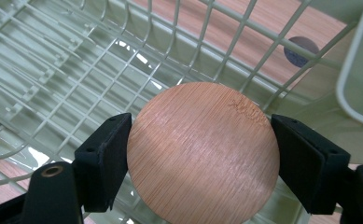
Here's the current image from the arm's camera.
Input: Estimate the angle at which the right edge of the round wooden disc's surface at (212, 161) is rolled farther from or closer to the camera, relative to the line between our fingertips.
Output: 4° farther from the camera
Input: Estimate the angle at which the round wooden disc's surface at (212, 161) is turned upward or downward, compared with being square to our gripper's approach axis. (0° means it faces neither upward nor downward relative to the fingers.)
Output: 40° upward
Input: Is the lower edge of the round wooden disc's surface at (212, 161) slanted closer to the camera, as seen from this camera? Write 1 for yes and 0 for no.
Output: 1
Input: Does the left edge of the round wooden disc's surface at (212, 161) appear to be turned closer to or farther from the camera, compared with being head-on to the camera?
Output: closer to the camera
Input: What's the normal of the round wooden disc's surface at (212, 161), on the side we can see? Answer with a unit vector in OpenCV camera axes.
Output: [0.07, -0.38, -0.92]
